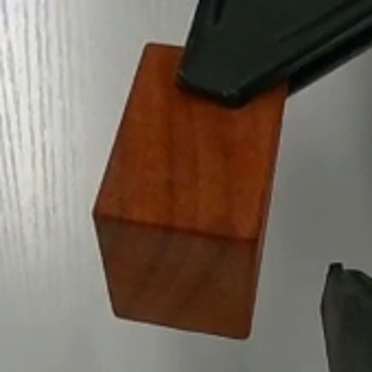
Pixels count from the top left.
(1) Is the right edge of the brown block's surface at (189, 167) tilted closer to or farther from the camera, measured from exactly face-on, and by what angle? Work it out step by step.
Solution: Normal (right, down, forward): x=-0.06, y=-0.48, z=-0.87
Result: 4° closer
